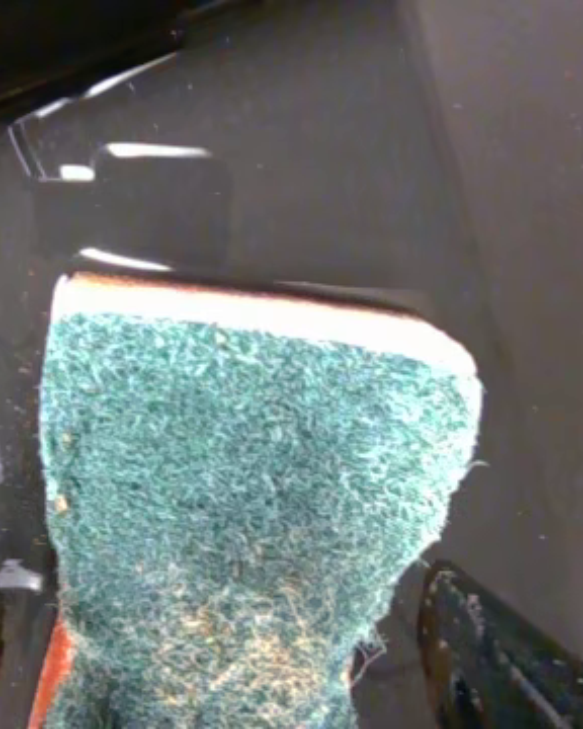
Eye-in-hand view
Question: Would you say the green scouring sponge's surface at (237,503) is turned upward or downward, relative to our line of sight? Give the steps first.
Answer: Normal (right, down, forward): [0.13, 0.19, -0.97]
Result: Downward

